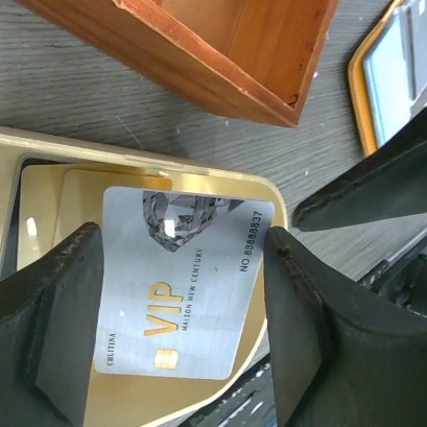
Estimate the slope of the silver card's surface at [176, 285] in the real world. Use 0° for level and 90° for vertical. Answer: 43°.
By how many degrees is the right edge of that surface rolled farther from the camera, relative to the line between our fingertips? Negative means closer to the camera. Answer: 3
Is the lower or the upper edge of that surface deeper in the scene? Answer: Lower.
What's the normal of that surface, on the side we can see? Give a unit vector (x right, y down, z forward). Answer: x=0.10, y=0.54, z=-0.84
